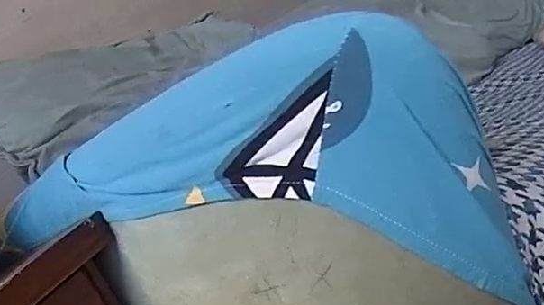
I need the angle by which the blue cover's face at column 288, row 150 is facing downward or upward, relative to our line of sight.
16 degrees down

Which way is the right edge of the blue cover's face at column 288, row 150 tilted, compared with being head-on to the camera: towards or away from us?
towards

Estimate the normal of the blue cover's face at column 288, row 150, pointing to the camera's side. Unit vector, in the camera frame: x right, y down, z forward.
[-0.53, 0.25, -0.81]

